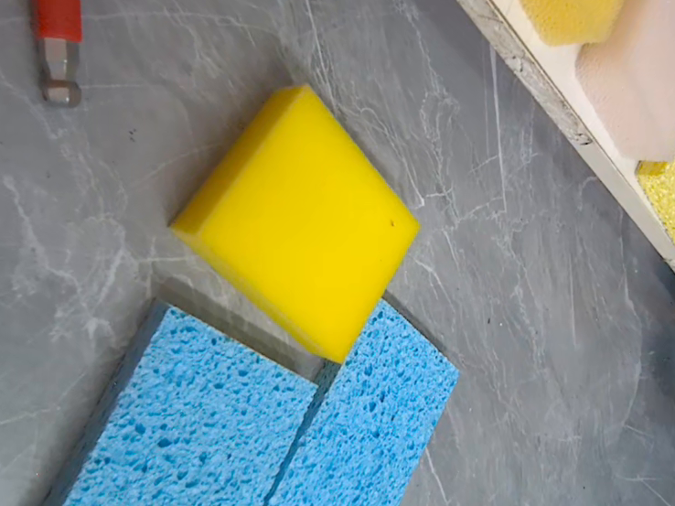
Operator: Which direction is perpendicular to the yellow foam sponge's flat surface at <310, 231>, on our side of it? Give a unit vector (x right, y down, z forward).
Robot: x=0.58, y=0.11, z=-0.81
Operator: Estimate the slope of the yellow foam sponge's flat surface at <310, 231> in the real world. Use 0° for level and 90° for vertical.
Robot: 1 degree.
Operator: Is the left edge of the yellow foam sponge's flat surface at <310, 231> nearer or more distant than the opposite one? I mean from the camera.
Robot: Nearer.
